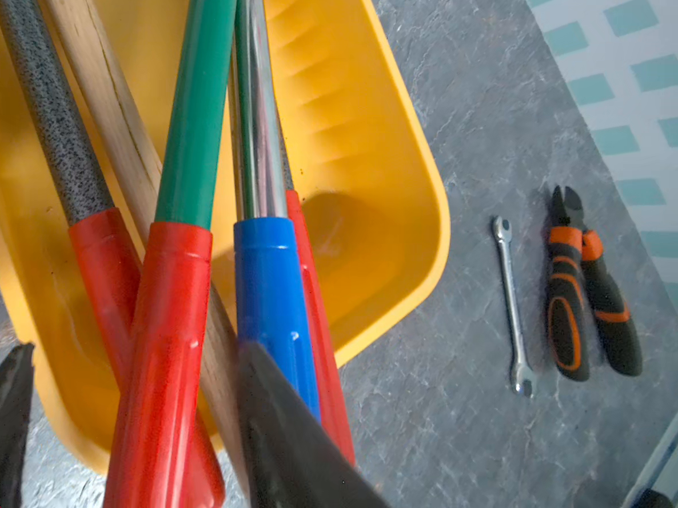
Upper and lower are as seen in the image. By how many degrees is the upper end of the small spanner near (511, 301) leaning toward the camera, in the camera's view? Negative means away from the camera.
6

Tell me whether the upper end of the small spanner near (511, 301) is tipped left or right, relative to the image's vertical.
Left.

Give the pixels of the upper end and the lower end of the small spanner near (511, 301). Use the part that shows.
(499, 215) and (525, 396)

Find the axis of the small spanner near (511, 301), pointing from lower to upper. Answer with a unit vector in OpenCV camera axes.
x=-0.02, y=-1.00, z=-0.03

